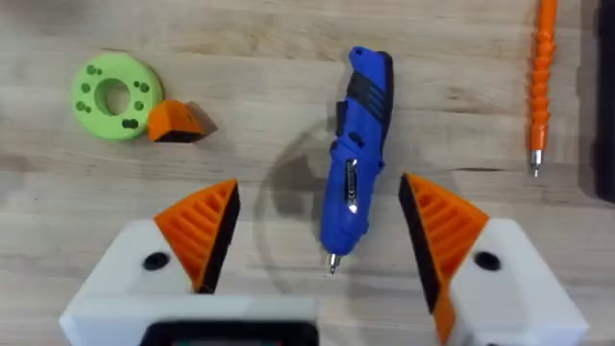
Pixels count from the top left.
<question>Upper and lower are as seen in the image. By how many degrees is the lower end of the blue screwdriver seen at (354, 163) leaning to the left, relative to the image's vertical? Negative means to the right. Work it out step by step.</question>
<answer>Ends: lower (330, 273); upper (379, 49)
Result: 12</answer>
